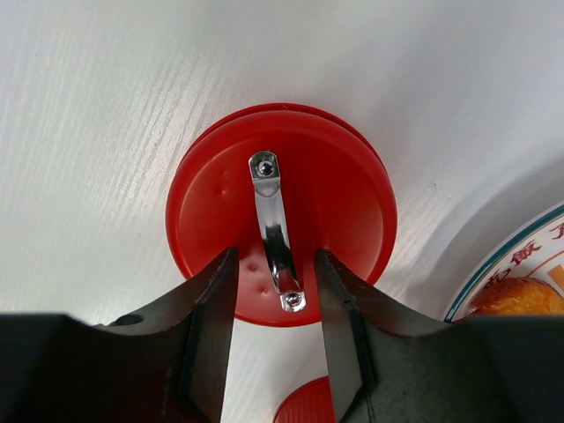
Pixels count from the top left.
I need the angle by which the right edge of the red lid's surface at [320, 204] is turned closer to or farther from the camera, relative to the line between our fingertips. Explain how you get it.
Normal (right, down, forward): (0.00, 0.40, -0.92)
Line between the fingertips: (1.00, 0.01, 0.00)
Result: 0 degrees
